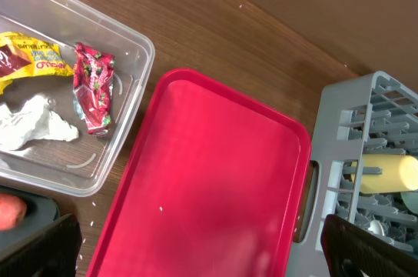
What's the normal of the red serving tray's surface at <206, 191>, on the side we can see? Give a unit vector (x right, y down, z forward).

(0.39, -0.11, -0.91)

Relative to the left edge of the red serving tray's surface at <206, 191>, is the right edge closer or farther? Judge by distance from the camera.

farther

